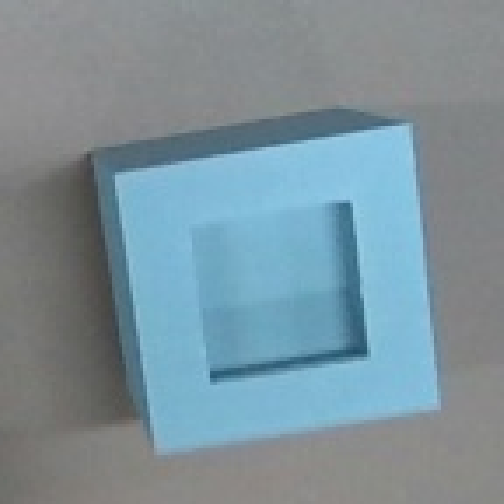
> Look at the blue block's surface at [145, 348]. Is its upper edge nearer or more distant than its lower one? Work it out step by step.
Normal (right, down, forward): (0.18, 0.15, -0.97)
Result: nearer
